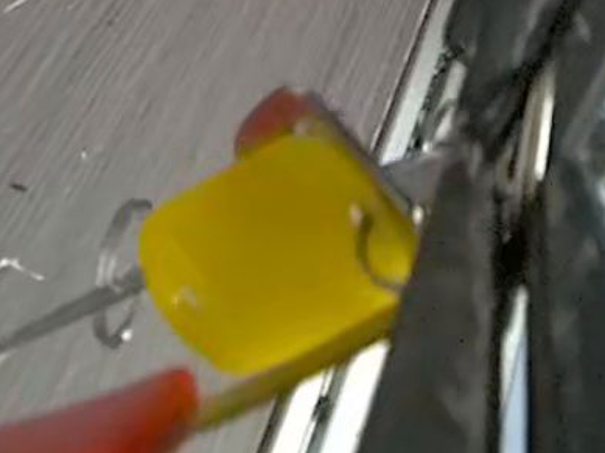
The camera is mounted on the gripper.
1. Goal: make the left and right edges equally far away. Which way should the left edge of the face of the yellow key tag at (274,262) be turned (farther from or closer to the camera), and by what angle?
turn it 40° closer to the camera
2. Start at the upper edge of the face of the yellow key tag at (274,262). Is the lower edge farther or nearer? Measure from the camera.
farther
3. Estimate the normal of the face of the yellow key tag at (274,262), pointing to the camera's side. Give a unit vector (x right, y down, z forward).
(-0.59, 0.30, -0.75)
